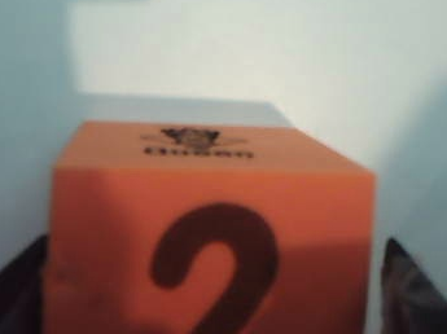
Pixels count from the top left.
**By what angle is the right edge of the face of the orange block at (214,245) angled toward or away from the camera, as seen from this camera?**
8° away from the camera

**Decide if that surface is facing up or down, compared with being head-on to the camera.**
down

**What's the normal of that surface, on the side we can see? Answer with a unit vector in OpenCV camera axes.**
(0.14, 0.18, -0.97)

